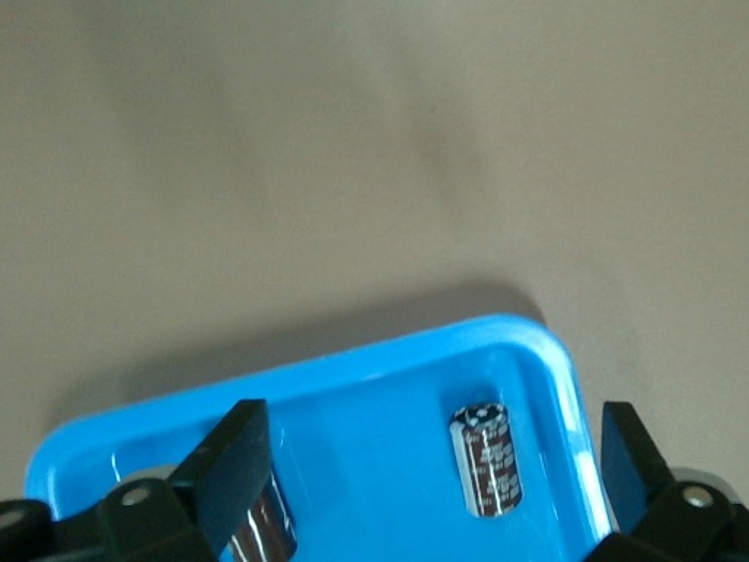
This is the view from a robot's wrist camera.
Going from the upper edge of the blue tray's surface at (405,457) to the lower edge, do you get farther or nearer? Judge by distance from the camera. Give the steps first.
Normal (right, down, forward): [-0.12, 0.19, -0.97]
Result: Farther

